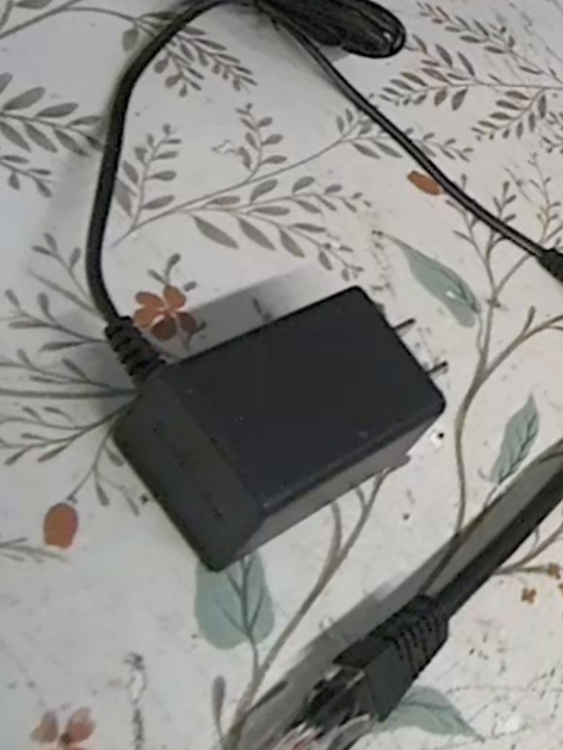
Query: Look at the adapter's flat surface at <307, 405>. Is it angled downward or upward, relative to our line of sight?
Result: Upward
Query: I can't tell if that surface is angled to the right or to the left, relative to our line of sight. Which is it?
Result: To the right
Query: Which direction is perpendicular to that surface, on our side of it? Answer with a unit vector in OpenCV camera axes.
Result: [0.37, -0.50, -0.78]
